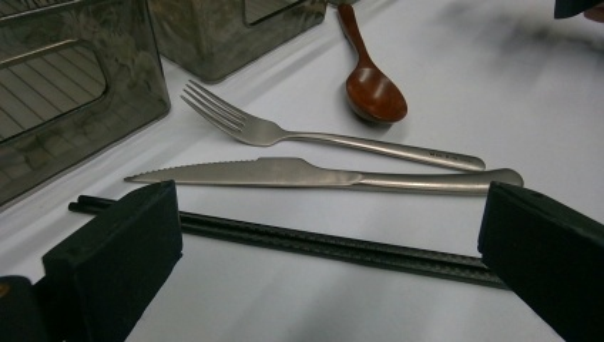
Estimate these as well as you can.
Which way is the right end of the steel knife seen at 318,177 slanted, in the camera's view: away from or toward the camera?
away

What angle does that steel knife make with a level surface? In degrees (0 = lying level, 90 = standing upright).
2°

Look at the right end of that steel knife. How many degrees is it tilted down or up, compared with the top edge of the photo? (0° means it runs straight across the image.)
3° down

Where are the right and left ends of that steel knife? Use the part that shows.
522,186 and 126,169

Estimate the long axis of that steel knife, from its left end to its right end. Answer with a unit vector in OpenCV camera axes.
x=1.00, y=0.05, z=0.08

